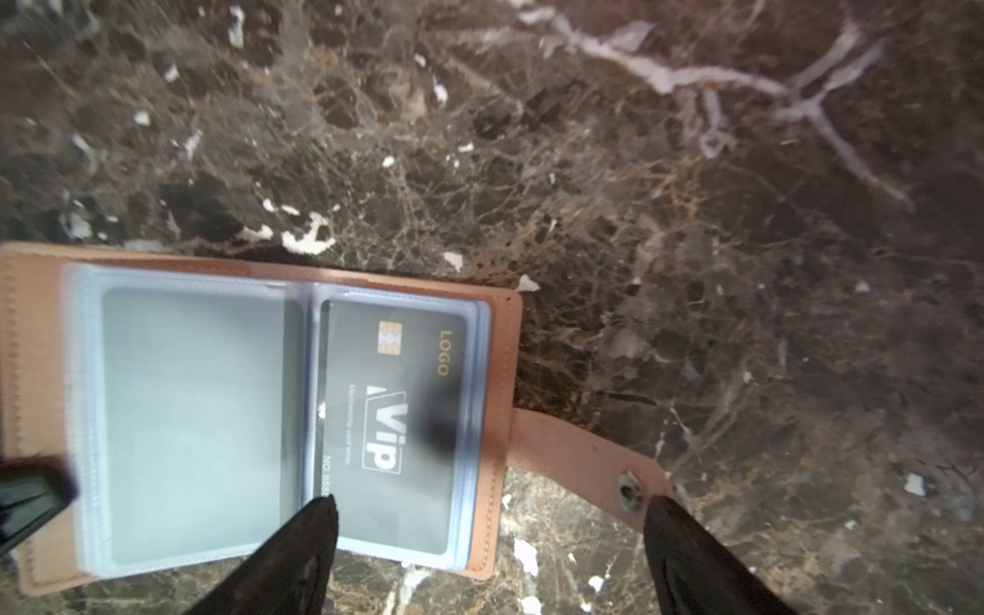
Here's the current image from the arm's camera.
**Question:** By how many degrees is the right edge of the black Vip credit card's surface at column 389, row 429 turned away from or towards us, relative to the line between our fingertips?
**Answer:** towards by 4°

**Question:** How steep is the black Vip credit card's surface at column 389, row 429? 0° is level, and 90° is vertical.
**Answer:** 2°

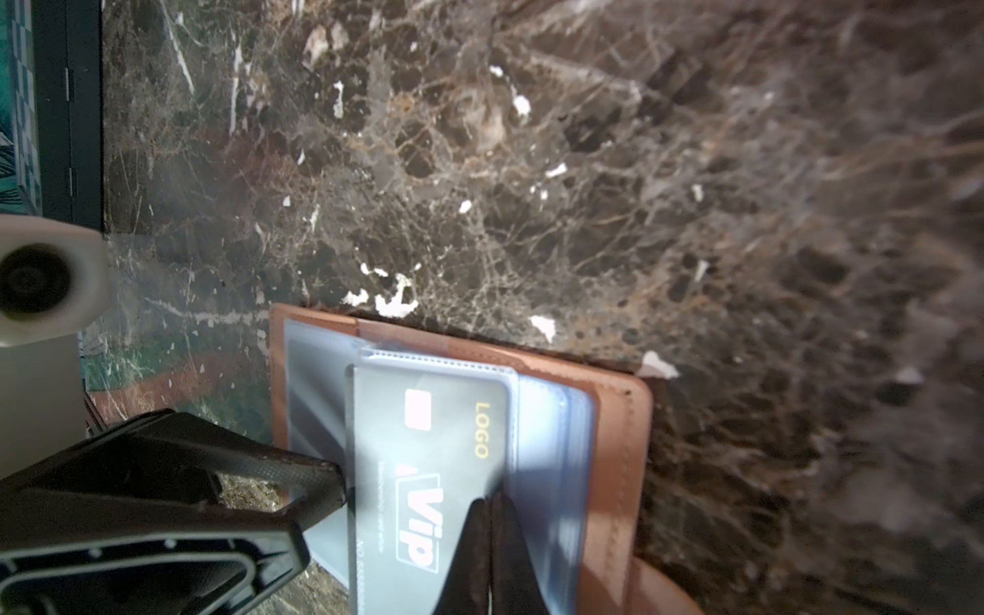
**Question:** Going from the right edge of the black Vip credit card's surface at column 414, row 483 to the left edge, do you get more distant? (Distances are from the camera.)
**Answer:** yes

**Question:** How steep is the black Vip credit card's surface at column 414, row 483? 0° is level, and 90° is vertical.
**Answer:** 8°

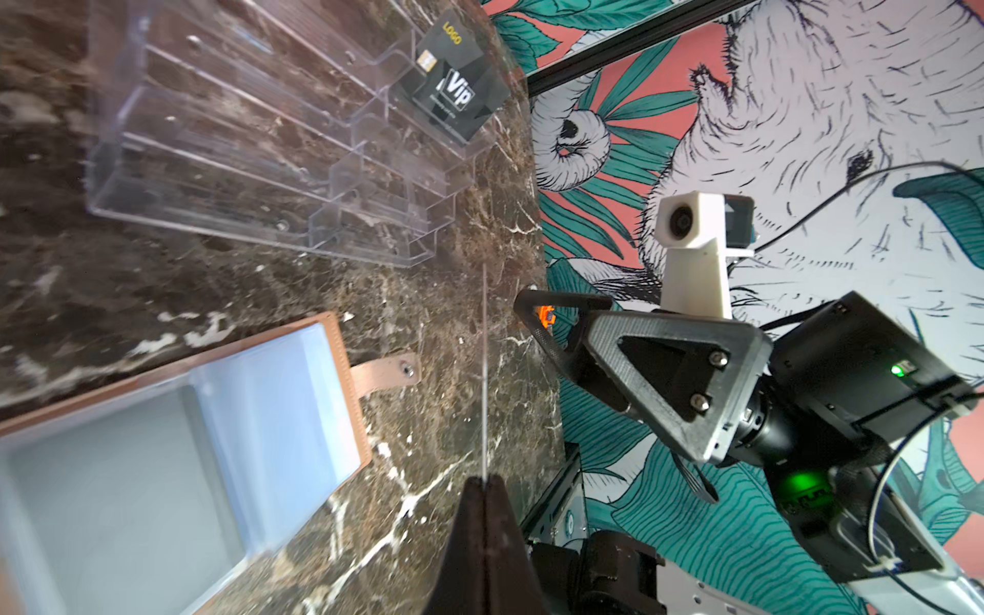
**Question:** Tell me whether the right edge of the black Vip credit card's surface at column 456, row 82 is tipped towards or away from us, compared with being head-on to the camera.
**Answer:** away

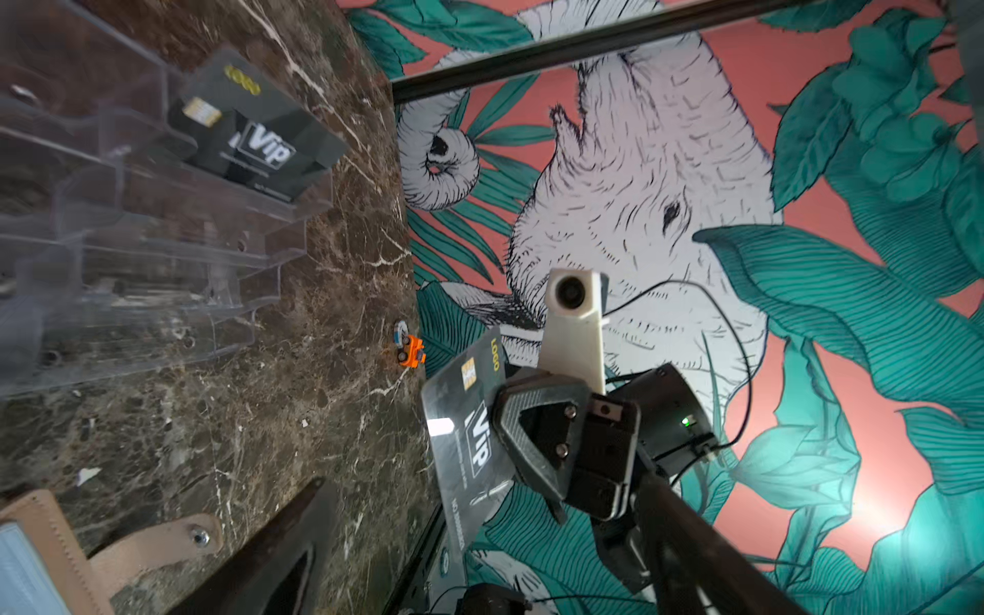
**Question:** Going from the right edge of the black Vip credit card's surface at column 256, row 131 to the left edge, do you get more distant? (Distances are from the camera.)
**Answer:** no

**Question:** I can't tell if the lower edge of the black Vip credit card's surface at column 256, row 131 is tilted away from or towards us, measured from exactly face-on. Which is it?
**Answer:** away

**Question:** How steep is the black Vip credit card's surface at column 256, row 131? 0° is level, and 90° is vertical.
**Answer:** 59°

